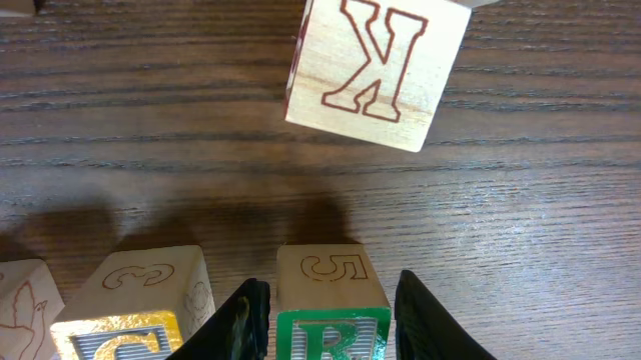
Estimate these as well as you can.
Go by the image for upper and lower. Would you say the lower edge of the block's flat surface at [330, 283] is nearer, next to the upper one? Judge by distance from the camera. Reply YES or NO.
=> YES
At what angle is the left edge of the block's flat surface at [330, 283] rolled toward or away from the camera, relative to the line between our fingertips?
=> 1° toward.
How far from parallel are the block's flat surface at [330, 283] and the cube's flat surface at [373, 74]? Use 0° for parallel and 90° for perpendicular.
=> 88°.
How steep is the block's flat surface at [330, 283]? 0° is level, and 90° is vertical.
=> 89°.
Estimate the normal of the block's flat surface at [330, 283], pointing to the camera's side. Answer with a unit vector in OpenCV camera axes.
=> (0.03, -0.94, -0.33)
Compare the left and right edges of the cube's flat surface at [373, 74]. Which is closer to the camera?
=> Left.
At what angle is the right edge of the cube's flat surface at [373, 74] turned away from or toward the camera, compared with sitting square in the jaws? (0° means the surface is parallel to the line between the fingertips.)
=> 6° away.
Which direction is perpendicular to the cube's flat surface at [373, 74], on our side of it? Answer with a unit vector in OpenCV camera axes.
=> (0.11, 0.37, -0.92)
